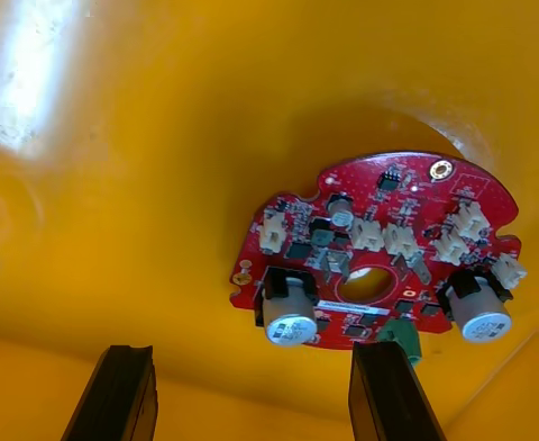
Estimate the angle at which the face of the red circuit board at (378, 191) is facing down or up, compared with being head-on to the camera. Down by 40 deg
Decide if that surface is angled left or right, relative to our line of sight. Right
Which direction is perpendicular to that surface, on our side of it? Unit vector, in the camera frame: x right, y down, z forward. x=0.08, y=0.67, z=-0.74
